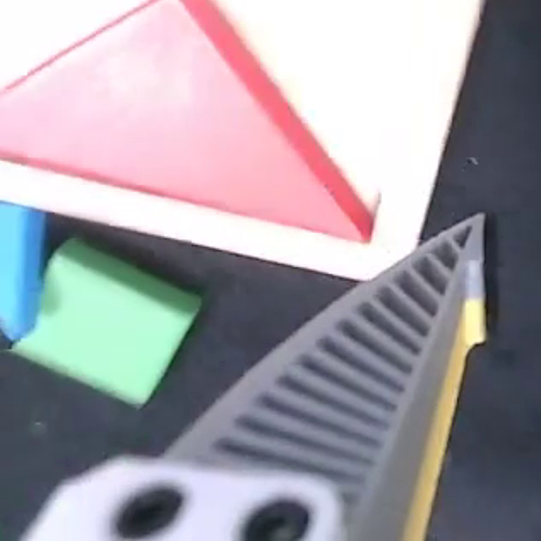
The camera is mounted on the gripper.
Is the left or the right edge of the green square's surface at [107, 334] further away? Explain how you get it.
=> Normal (right, down, forward): (-0.27, 0.60, -0.75)
Result: the left edge
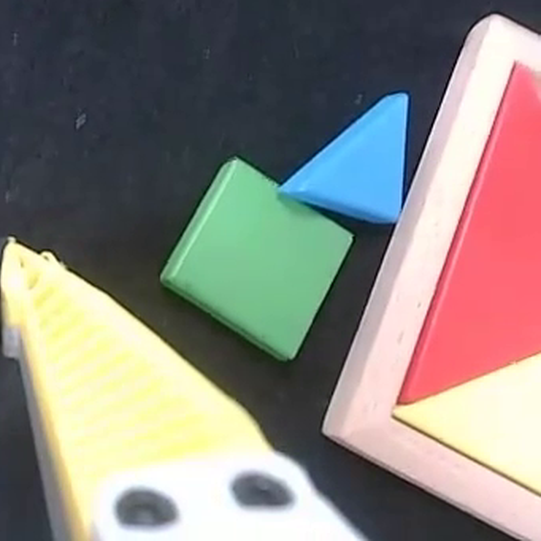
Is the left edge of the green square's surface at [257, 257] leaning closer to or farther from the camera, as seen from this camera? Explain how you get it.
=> Normal (right, down, forward): (0.41, -0.03, -0.91)
Result: closer to the camera
